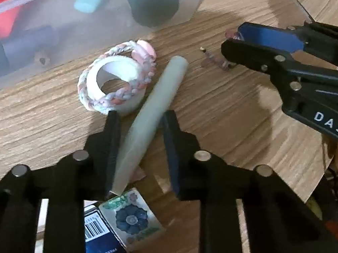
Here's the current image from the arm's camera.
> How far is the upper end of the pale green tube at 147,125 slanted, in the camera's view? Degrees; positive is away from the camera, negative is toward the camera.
24
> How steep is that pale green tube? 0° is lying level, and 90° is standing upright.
4°
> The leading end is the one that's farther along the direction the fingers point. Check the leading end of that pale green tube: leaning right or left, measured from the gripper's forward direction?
Right
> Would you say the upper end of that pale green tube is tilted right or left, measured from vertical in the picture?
Right
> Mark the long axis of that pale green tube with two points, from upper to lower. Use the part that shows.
181,56 and 110,191
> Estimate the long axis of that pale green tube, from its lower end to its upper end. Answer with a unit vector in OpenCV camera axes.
(0.37, -0.84, 0.39)
